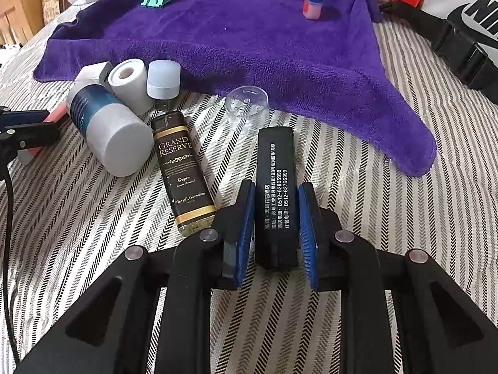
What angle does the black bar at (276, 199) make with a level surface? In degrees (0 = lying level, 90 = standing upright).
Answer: 3°
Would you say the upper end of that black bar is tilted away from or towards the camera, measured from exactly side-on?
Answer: Away
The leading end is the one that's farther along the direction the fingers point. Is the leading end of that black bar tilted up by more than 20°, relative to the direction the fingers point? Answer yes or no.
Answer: Yes
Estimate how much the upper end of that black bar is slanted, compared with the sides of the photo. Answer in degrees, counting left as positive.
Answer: 0
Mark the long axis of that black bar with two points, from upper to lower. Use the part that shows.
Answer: (276, 126) and (276, 271)
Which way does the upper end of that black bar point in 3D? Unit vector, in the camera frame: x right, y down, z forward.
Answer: [0.05, -0.92, 0.38]
